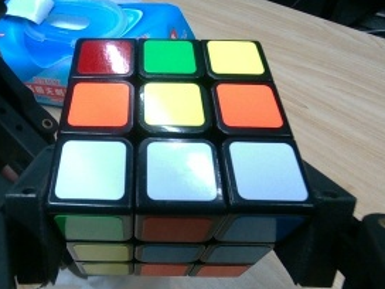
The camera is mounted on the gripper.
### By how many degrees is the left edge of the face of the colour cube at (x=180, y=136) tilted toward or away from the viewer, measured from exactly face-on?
8 deg toward the viewer

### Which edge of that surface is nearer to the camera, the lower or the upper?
the lower edge

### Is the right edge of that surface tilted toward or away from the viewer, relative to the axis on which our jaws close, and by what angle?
1 deg toward the viewer

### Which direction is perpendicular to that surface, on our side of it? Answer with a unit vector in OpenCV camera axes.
x=0.15, y=-0.57, z=-0.81

